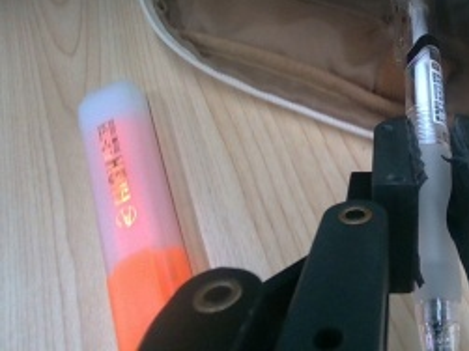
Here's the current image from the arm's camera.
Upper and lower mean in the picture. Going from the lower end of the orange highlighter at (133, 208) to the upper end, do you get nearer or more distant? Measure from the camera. more distant
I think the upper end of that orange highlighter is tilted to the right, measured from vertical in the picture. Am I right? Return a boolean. false
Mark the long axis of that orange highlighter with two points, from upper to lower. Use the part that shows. (106, 82) and (161, 338)
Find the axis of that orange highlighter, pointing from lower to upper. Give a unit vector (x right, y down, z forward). [-0.29, -0.81, 0.50]
